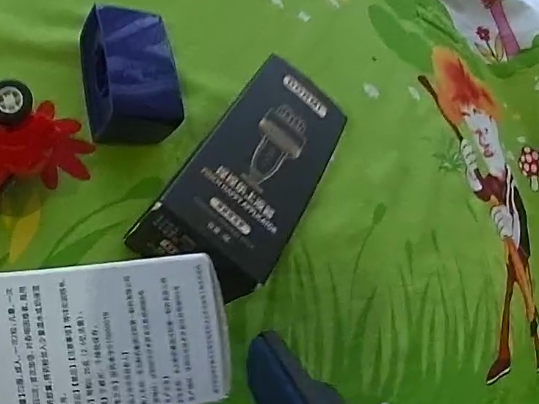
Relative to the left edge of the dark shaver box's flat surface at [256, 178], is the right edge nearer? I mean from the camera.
no

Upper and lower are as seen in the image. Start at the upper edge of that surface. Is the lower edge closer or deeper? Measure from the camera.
closer

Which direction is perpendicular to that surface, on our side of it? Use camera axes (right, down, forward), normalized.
[0.53, -0.34, -0.78]

